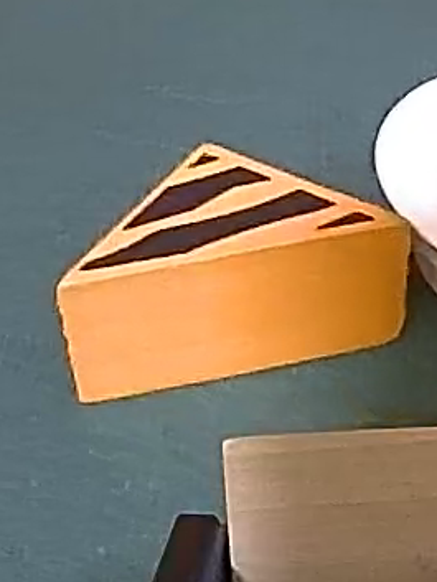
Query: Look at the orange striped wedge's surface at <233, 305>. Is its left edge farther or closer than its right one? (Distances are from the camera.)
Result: closer
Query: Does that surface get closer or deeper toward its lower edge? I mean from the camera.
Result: deeper
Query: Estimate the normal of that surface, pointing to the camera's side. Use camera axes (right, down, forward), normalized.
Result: x=0.20, y=0.67, z=-0.71
